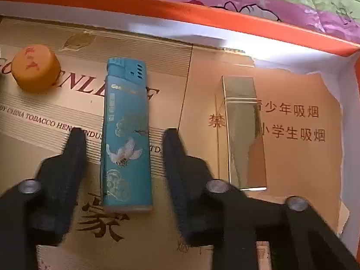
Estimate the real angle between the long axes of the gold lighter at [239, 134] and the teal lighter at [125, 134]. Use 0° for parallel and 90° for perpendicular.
3°
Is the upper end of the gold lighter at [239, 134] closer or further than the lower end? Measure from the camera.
further
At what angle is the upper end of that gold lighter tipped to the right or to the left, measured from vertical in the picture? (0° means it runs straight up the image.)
8° left
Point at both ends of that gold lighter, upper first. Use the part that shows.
[229, 75] and [245, 193]
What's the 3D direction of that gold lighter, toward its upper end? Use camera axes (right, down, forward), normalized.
[-0.04, -0.92, 0.38]
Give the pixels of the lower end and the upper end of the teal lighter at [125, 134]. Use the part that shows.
[124, 211] and [125, 57]
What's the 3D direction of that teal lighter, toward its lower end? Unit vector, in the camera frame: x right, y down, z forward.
[0.10, 0.92, -0.38]
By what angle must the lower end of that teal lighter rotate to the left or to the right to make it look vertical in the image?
0°
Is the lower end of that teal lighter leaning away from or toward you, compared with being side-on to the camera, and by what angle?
25° toward
